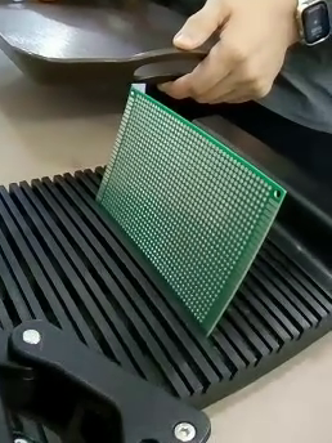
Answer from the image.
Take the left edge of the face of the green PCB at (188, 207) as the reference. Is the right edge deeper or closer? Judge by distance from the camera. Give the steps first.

Normal (right, down, forward): [-0.74, 0.00, -0.68]
Result: Closer.

